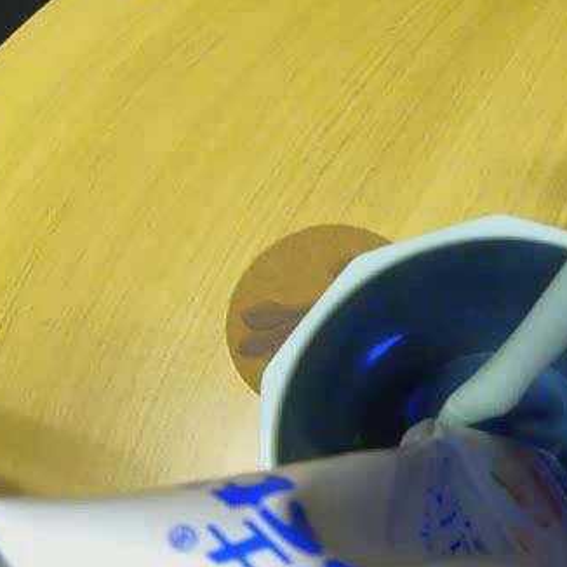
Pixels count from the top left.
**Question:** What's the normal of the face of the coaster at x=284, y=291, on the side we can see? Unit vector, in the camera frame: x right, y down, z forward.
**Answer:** [-0.34, -0.36, -0.87]

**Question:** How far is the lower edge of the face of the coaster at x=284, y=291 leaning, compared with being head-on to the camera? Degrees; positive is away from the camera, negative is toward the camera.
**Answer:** -21

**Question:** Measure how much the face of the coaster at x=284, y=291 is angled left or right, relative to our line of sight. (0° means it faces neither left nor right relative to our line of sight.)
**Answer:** 21 degrees left

